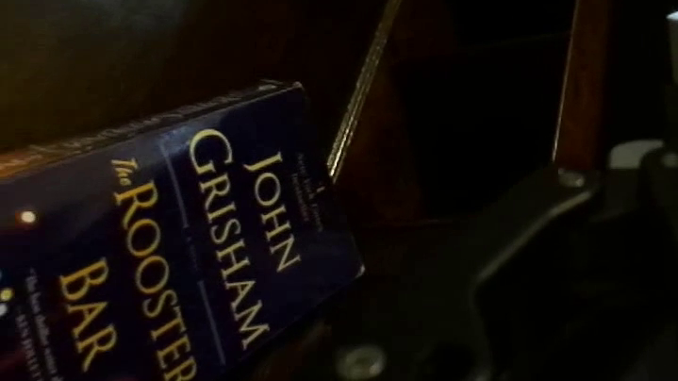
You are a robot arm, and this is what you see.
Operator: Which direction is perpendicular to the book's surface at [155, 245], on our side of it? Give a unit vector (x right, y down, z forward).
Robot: (0.78, -0.06, -0.63)
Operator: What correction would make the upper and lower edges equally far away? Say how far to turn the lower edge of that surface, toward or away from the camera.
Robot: Turn it 1° away from the camera
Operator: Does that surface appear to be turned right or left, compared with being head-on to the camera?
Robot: Right
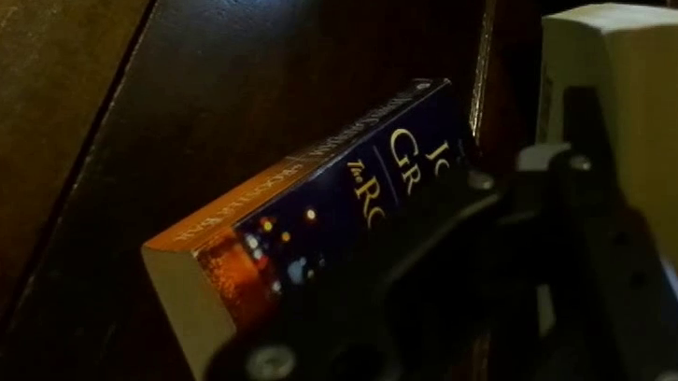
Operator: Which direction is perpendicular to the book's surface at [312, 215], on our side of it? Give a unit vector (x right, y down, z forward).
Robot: (0.69, -0.19, -0.70)
